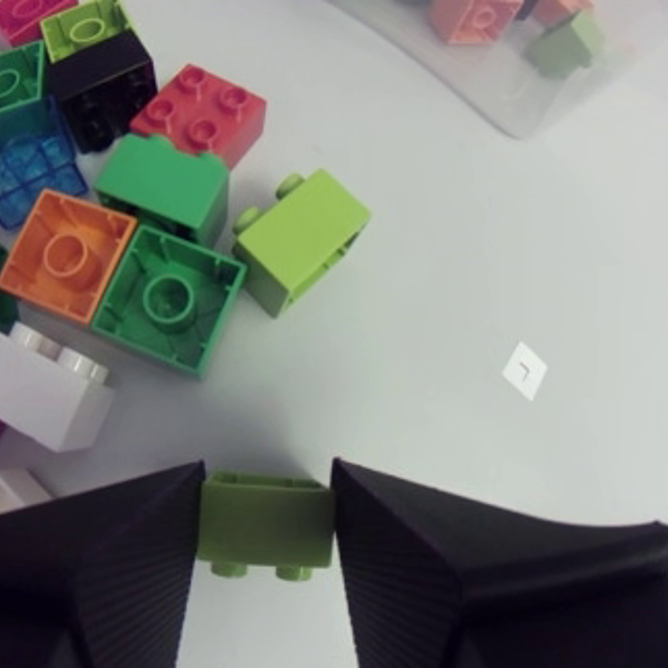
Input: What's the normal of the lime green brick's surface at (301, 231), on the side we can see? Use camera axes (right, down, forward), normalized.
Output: (0.24, -0.17, -0.96)
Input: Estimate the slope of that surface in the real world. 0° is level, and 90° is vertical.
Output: 1°
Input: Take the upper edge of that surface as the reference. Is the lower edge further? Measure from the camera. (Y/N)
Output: N
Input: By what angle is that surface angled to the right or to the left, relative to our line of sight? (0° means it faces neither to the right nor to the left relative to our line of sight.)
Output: to the right by 11°
